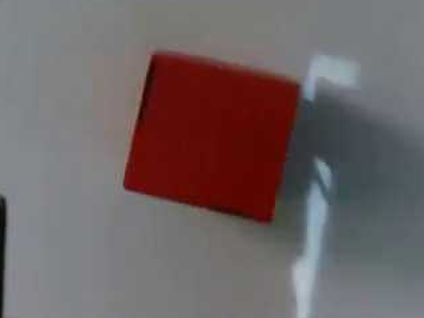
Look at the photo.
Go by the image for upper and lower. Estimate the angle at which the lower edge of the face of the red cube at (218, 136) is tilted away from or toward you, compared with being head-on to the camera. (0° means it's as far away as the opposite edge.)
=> 1 degree away
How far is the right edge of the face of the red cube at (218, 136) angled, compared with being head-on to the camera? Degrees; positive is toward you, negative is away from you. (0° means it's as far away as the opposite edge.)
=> 0
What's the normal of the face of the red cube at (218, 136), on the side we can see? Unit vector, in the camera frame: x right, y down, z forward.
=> [-0.02, 0.04, -1.00]
